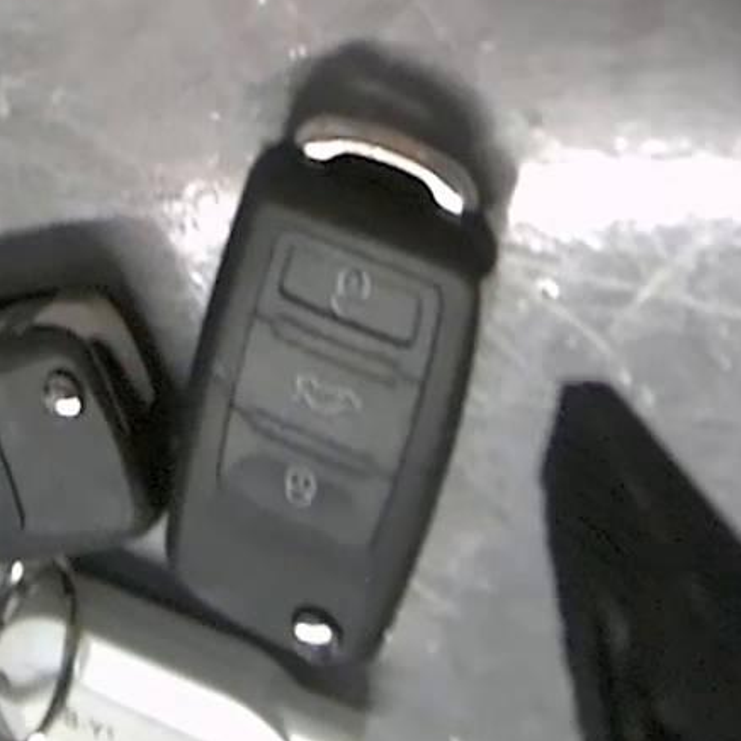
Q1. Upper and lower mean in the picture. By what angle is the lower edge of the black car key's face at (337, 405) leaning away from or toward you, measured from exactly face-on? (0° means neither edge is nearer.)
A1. away by 38°

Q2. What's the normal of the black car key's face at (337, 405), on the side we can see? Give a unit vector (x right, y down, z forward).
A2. x=-0.18, y=0.58, z=-0.79

